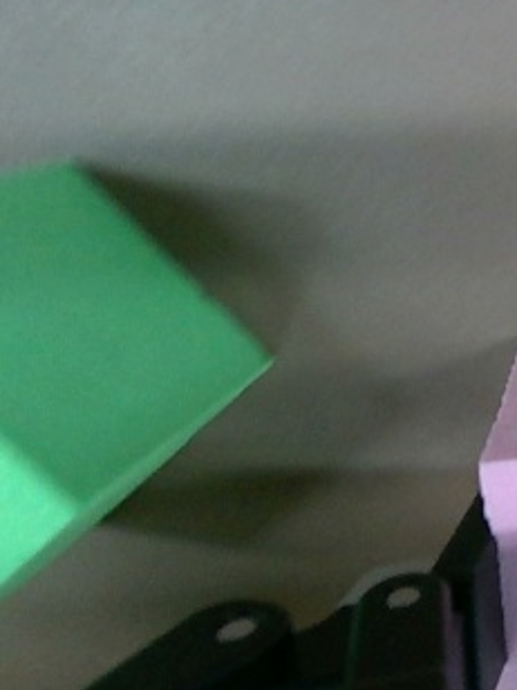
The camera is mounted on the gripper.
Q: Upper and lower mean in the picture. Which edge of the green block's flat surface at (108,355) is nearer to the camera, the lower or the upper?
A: lower
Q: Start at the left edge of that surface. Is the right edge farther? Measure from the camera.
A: yes
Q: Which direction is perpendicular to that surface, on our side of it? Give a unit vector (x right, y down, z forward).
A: (0.59, -0.61, -0.53)
